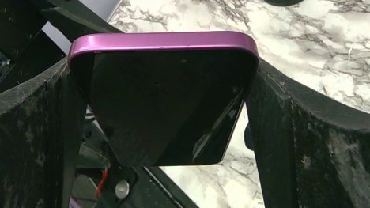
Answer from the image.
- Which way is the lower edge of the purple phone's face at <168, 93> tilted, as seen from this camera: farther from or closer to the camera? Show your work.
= Normal (right, down, forward): (0.03, 0.88, -0.48)
Result: Farther from the camera
